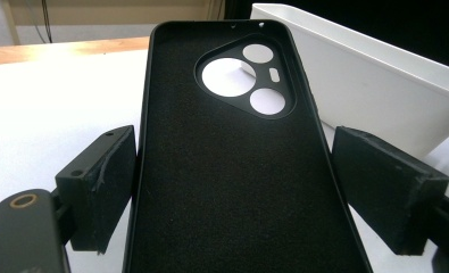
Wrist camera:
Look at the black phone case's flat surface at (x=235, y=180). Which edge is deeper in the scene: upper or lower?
The upper edge

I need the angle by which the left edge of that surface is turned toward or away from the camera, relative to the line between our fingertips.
0 deg

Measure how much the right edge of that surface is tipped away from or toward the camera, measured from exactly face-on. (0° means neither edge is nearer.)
Away from the camera by 6 deg

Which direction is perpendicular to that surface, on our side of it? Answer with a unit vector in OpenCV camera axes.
[0.06, -0.46, -0.89]

